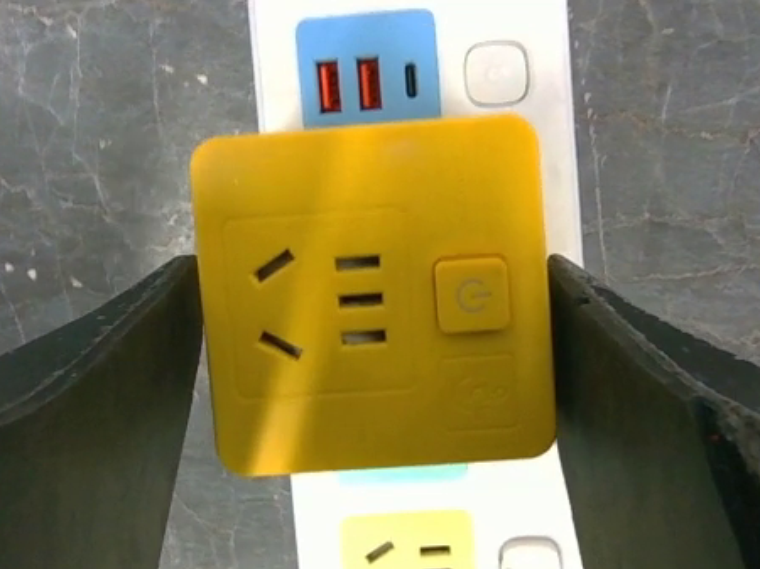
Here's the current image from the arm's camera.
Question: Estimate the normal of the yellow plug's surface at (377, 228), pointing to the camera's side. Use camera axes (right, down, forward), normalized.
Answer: [-0.05, 0.16, -0.99]

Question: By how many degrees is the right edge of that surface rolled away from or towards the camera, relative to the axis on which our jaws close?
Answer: Towards the camera by 3°.

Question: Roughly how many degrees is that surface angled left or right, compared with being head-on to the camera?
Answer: Left by 3°.

